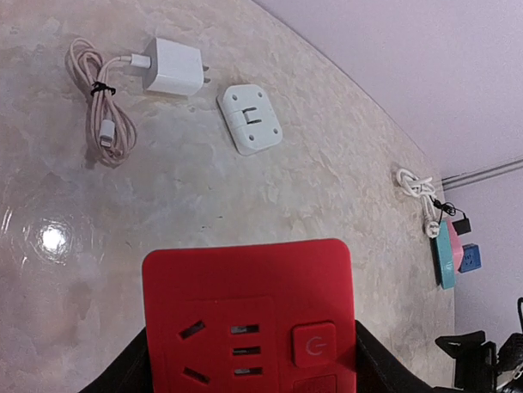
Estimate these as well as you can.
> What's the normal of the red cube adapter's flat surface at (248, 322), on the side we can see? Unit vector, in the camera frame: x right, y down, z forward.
x=0.10, y=-0.18, z=-0.98
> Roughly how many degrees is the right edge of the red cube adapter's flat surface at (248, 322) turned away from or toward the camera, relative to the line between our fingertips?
Away by 4 degrees.
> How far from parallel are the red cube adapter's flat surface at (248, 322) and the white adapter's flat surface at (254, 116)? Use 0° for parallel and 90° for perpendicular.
36 degrees.
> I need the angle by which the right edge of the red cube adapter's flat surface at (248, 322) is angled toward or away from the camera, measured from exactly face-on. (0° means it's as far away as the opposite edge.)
Away by 4 degrees.
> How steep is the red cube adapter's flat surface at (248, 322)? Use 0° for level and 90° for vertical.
37 degrees.
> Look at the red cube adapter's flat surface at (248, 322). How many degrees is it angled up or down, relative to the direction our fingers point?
Up by 38 degrees.
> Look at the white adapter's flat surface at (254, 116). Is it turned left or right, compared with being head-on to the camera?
Right.
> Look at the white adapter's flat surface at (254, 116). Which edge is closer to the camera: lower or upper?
Lower.
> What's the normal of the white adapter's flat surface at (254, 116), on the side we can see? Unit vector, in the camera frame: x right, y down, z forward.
x=0.67, y=-0.21, z=-0.72
